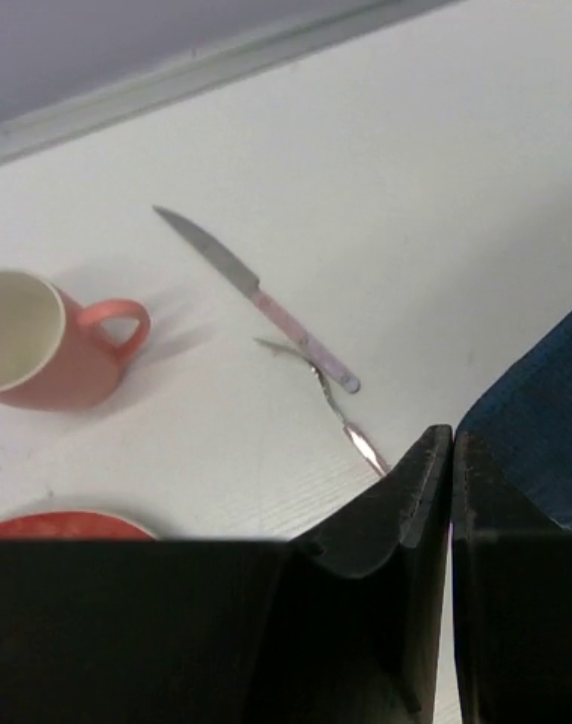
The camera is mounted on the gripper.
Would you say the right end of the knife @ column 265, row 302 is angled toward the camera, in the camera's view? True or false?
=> True
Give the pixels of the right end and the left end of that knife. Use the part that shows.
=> column 357, row 391 and column 161, row 201
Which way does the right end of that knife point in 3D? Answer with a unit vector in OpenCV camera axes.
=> (0.65, 0.67, -0.37)
